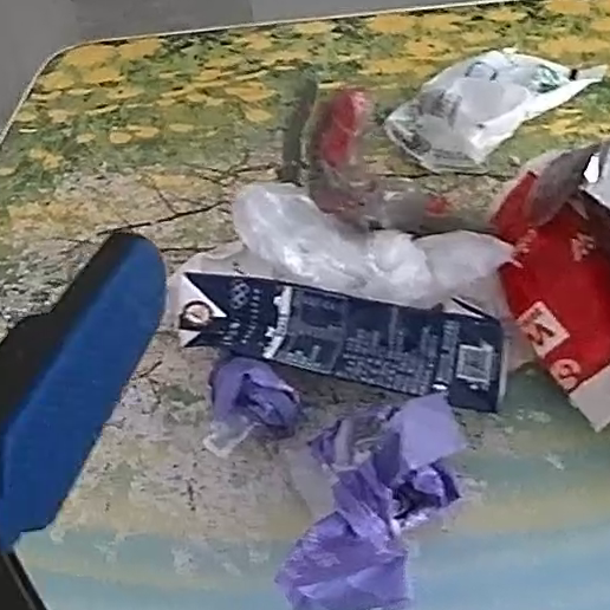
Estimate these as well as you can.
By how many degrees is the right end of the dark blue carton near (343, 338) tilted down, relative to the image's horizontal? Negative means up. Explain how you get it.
Ends: right (508, 369); left (181, 297)
Result: 12
